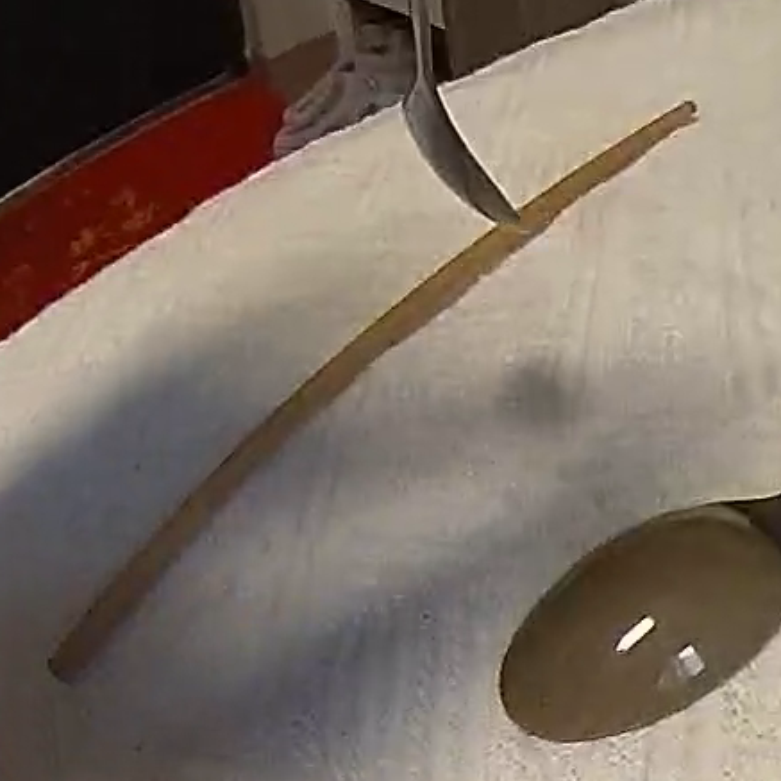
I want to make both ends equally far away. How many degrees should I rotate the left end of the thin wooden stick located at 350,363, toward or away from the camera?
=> Turn it away from the camera by 30 degrees
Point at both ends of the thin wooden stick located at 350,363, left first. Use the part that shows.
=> 53,673 and 695,106
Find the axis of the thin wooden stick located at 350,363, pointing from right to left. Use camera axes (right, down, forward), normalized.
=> x=-0.67, y=0.59, z=-0.45
